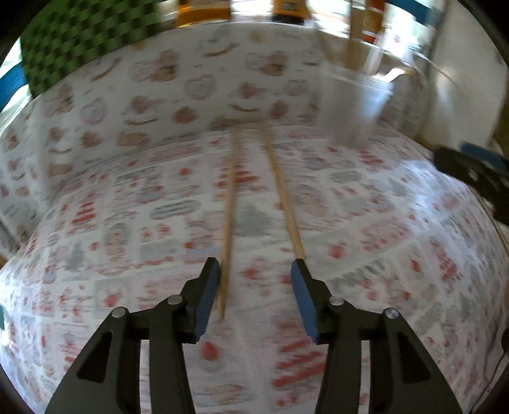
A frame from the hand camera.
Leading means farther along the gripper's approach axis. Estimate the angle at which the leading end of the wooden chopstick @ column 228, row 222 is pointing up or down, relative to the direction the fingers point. up by 37°
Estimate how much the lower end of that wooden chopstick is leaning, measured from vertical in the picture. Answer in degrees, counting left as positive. 4
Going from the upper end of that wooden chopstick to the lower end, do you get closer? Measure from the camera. yes
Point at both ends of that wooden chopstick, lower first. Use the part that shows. column 223, row 319 and column 237, row 125
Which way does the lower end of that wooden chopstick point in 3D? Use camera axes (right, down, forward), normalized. x=0.02, y=0.77, z=-0.63
